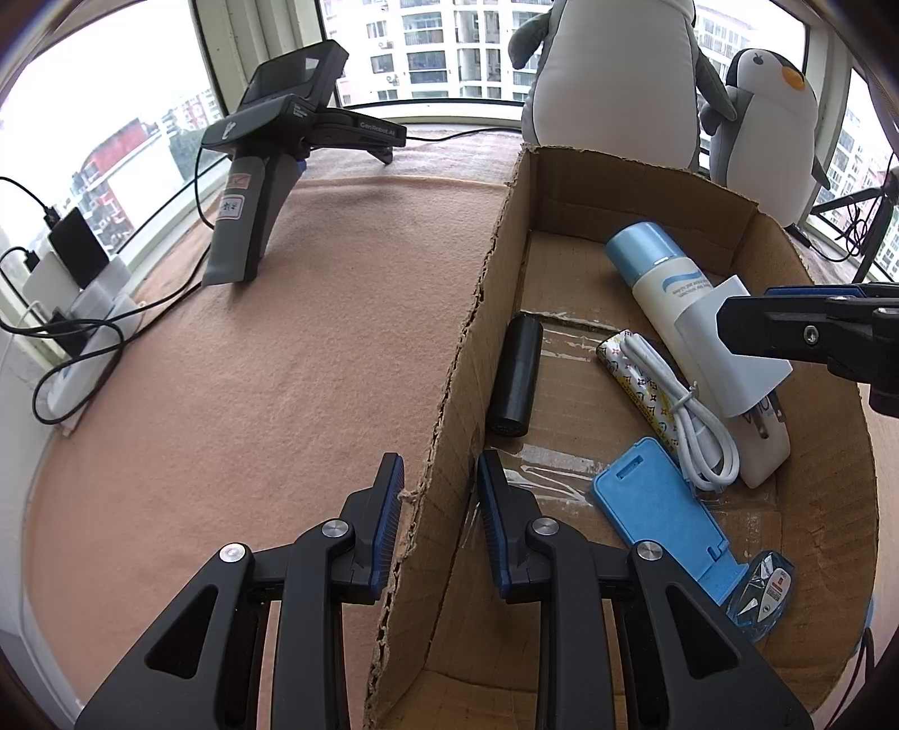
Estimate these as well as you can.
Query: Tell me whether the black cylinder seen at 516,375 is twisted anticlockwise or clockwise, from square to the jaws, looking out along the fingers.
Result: clockwise
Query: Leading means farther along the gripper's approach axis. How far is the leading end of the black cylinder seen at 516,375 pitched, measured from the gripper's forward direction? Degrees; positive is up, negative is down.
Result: 45
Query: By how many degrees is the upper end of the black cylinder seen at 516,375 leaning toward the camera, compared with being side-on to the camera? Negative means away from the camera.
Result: -33
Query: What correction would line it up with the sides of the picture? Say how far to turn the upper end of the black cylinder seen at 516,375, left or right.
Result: turn it 10° left
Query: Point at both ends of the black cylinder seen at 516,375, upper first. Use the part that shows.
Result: 526,314 and 504,436
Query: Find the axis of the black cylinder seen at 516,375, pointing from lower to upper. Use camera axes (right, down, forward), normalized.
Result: (0.25, -0.82, 0.51)
